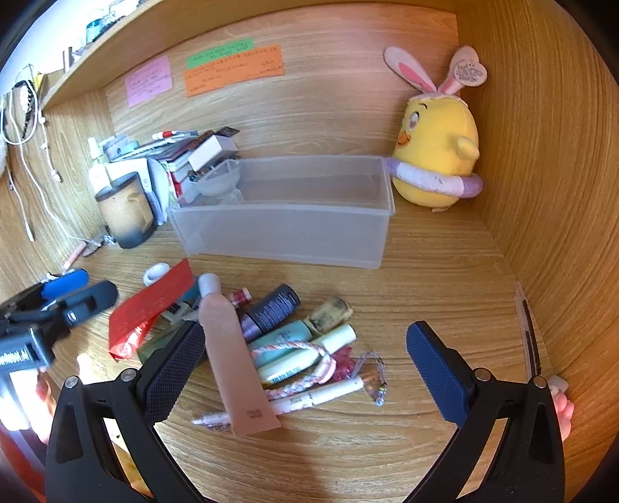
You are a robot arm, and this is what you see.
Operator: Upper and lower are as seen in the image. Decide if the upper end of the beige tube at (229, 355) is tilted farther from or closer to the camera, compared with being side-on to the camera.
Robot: farther
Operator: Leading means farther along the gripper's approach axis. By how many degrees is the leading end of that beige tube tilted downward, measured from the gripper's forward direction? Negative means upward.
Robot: -30
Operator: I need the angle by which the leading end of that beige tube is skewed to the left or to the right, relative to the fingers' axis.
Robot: 29 degrees left
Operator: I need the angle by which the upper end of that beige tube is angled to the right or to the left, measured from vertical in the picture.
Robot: 18 degrees left
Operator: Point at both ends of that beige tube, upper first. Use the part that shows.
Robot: (207, 273) and (260, 433)
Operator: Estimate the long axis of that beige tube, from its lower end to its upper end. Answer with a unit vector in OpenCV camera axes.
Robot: [-0.44, -0.62, 0.65]
